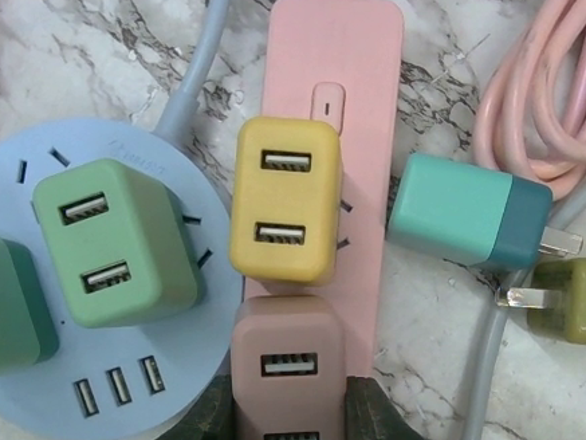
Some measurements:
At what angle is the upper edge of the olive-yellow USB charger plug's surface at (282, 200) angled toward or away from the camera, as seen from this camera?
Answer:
8° away from the camera.
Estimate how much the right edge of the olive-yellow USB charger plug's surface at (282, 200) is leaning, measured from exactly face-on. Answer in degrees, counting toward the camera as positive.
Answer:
6
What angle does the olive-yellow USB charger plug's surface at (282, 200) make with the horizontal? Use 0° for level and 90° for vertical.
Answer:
2°.
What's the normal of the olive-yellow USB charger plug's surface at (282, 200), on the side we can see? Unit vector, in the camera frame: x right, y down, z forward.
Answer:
x=-0.09, y=-0.10, z=-0.99
